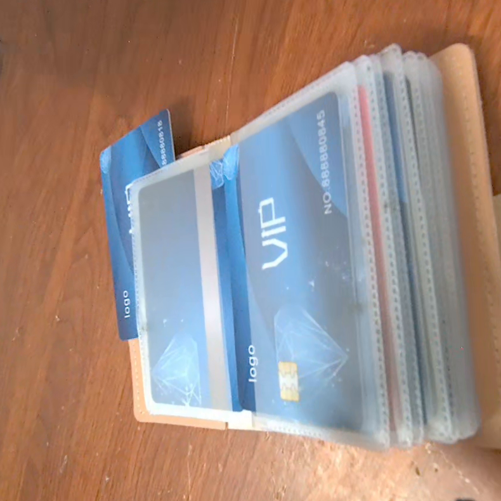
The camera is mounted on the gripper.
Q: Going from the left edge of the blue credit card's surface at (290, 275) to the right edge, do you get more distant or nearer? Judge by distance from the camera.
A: Nearer
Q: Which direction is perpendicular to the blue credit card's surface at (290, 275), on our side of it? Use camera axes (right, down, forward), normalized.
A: x=-0.74, y=-0.08, z=-0.67
